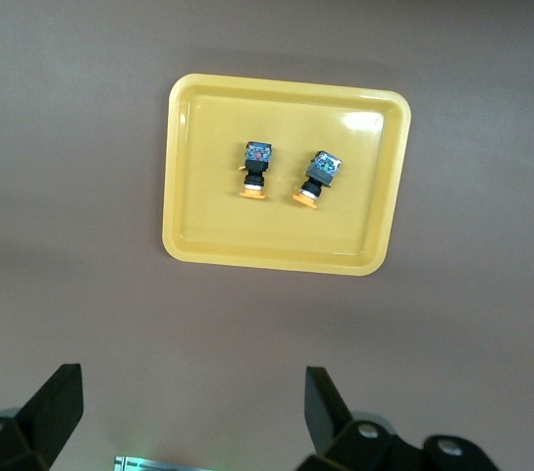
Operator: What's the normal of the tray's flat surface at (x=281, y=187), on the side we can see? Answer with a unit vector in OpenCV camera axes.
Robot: x=0.10, y=0.22, z=-0.97
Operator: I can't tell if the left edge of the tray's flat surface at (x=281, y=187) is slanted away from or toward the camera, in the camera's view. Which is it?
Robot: toward
